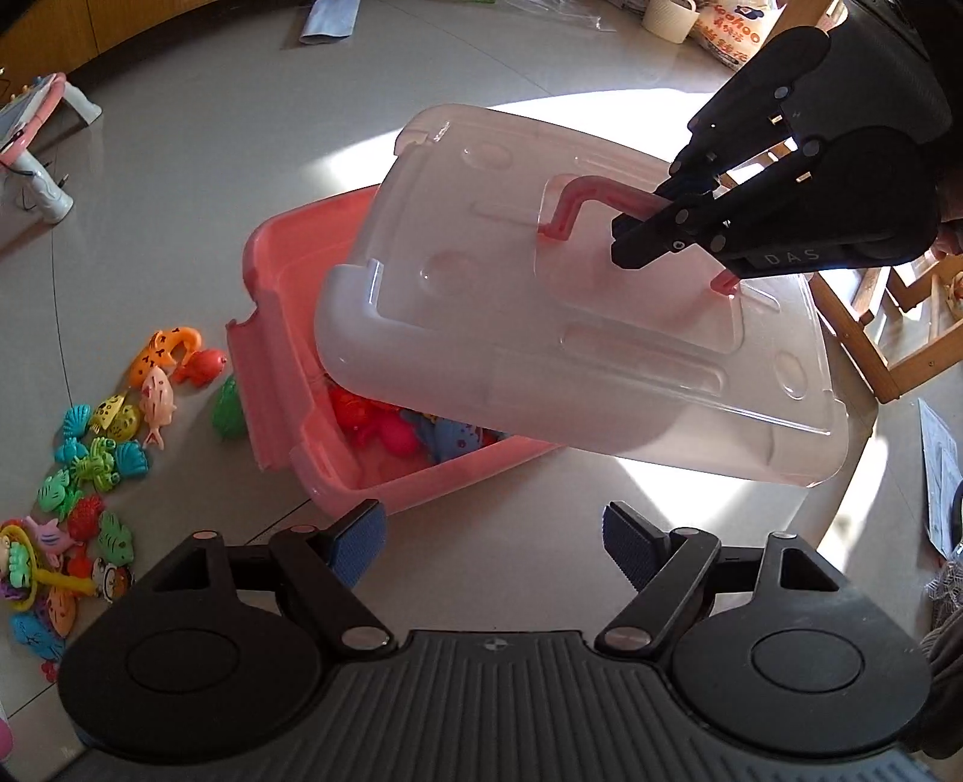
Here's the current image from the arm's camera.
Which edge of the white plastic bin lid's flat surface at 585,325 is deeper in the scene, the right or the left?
Right
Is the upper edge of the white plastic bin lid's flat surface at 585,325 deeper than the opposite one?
Yes
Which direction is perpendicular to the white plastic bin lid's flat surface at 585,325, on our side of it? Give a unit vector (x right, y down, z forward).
[0.12, -0.38, -0.92]
